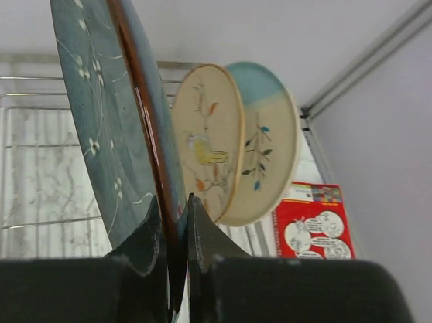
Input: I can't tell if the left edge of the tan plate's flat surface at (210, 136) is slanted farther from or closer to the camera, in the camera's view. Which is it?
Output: Farther.
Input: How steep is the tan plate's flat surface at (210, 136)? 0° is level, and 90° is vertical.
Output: 82 deg.
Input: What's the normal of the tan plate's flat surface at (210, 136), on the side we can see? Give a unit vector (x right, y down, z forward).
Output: (-0.86, 0.00, -0.50)
